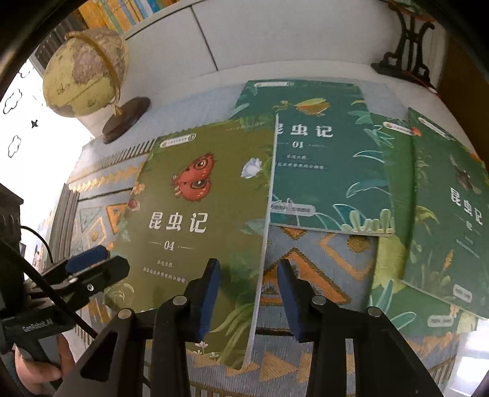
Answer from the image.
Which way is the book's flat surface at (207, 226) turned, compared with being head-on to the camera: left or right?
left
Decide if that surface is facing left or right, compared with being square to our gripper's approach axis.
left
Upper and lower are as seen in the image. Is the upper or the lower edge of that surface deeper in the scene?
the upper edge
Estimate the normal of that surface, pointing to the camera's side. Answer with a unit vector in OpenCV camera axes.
x=-0.29, y=-0.46, z=-0.84
